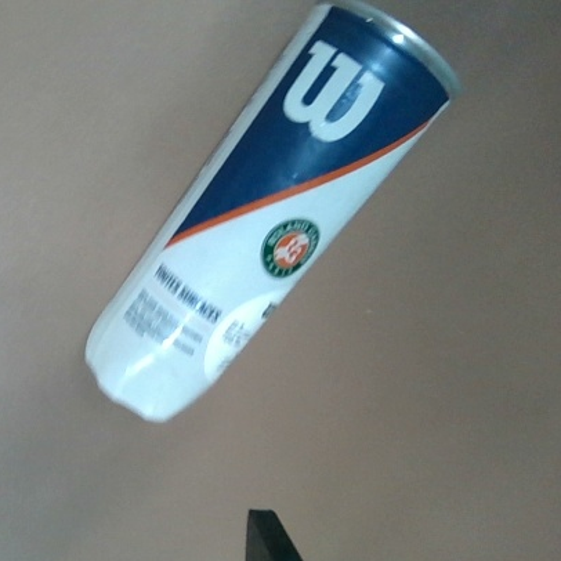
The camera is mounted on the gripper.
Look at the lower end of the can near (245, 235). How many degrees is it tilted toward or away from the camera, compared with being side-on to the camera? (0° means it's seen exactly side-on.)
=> 7° away from the camera
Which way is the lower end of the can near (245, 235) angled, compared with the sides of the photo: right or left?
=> Left
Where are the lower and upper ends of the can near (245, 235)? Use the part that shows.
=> (119, 405) and (402, 23)
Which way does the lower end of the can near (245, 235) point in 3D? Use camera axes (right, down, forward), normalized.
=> x=-0.60, y=0.79, z=0.13
